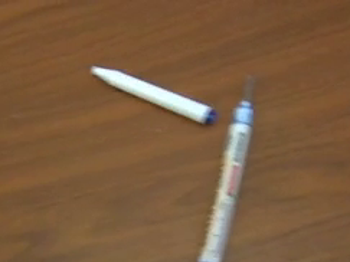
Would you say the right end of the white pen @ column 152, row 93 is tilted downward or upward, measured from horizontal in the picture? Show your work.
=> Ends: right column 215, row 119; left column 91, row 69
Result: Down
